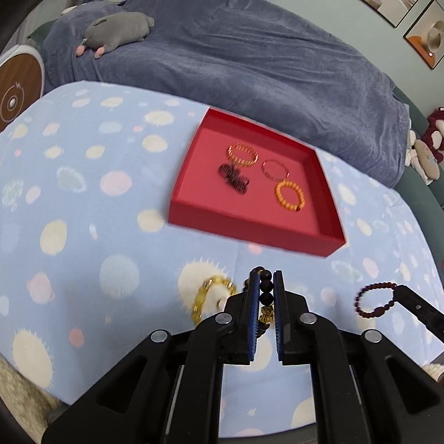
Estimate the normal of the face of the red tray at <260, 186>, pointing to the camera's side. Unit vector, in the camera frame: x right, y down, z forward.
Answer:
x=0.28, y=-0.54, z=-0.79
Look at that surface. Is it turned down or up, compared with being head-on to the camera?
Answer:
Up.
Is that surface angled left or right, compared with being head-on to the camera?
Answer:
Right.
